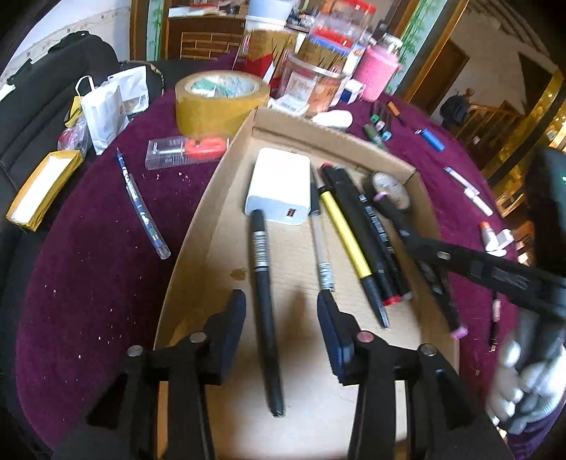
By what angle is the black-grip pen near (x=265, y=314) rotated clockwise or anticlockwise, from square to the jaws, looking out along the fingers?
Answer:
anticlockwise by 8°
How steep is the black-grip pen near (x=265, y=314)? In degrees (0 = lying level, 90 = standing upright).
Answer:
4°
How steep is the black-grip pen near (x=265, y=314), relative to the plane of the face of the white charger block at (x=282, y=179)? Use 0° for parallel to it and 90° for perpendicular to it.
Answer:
2°
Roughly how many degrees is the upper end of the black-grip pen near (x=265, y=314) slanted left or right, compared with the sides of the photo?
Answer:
left by 5°
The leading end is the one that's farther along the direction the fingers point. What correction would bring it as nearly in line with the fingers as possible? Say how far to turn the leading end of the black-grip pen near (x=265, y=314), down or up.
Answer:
turn it down by 51°
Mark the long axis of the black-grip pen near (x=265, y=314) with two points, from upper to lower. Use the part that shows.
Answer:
(x=257, y=209) and (x=276, y=416)
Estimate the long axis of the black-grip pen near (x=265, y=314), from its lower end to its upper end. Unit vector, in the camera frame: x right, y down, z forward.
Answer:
(-0.10, -0.90, 0.43)
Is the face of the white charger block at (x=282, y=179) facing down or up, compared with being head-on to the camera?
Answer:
up
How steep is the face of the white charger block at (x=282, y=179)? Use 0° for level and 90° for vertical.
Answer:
3°
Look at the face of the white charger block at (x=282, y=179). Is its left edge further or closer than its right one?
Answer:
closer
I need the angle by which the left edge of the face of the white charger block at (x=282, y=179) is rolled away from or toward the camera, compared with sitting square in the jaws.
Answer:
toward by 16°
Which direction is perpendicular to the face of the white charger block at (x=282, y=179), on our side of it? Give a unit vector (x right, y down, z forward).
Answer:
(0.29, -0.48, -0.83)
